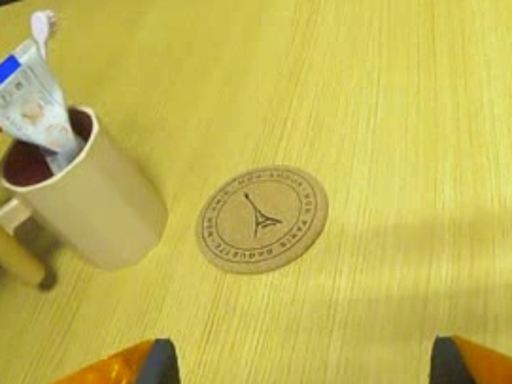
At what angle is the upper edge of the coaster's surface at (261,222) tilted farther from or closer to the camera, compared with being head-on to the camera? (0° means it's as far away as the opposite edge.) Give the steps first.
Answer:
Normal (right, down, forward): (-0.41, -0.58, -0.71)
Result: Farther by 36 degrees.
